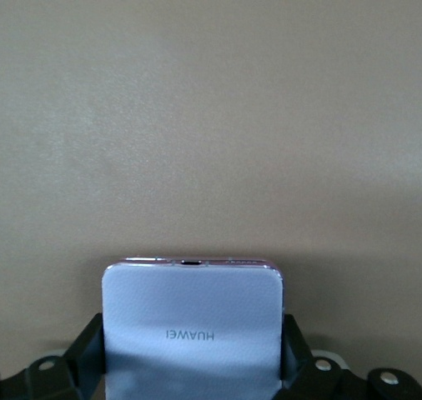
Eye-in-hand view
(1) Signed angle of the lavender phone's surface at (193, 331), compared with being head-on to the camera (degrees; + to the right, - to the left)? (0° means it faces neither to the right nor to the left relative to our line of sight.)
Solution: -5
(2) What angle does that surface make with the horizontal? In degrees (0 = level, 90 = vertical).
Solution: 7°
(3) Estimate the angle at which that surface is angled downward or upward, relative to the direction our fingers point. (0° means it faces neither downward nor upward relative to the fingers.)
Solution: up by 2°
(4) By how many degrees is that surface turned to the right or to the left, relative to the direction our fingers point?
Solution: left by 1°
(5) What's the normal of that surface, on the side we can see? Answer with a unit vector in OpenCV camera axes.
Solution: [-0.04, 0.04, -1.00]
